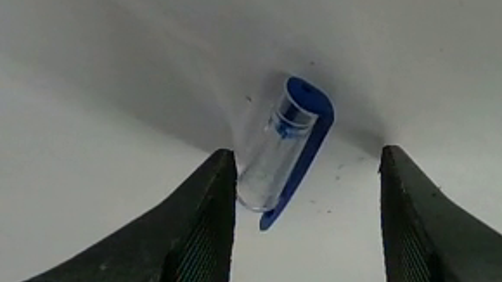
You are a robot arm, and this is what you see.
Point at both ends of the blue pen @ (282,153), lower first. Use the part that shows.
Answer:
(245,221) and (319,87)
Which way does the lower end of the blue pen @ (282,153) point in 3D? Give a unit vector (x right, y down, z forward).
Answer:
x=-0.27, y=0.57, z=0.78
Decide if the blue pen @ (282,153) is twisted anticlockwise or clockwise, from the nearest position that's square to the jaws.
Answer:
Clockwise.
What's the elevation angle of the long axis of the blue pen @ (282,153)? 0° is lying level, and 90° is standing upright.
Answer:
3 deg.
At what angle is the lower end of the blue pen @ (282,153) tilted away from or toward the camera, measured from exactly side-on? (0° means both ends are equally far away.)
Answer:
Away by 52 deg.
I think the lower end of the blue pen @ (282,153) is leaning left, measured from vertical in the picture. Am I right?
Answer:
Yes.
